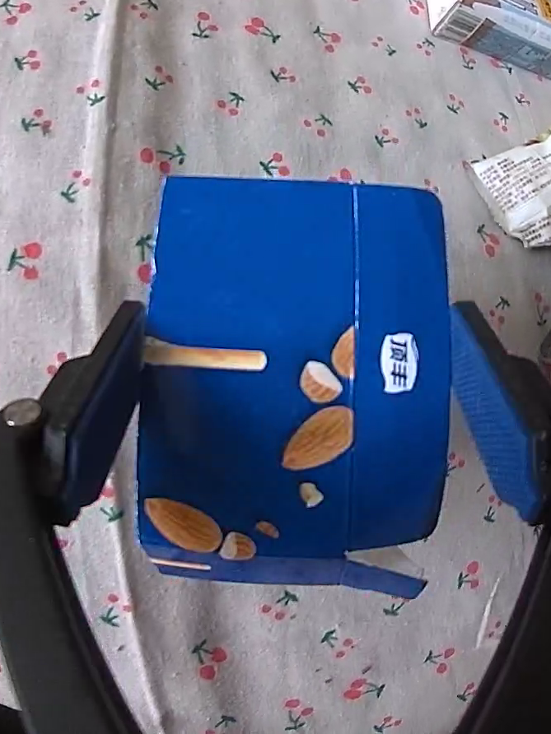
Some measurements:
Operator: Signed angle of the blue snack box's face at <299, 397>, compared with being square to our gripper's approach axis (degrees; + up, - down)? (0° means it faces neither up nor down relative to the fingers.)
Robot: 40
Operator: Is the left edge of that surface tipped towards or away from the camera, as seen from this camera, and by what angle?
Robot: 4° towards
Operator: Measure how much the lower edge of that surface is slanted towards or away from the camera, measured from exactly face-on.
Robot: 0°
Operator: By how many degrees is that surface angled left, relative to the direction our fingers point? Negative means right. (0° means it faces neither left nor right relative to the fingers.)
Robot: -3
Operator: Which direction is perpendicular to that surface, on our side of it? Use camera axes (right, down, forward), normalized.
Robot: x=0.02, y=-0.06, z=-1.00
